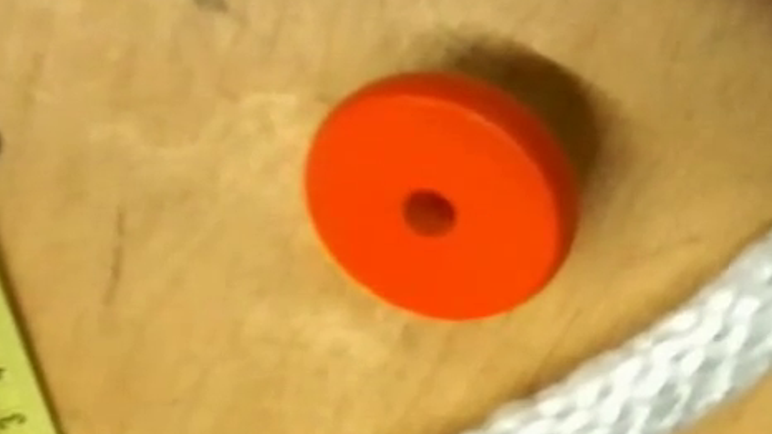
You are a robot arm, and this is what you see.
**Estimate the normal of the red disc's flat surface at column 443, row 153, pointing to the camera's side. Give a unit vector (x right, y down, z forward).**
(-0.39, 0.41, -0.82)

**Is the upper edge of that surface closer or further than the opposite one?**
closer

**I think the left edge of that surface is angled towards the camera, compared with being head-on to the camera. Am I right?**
nope

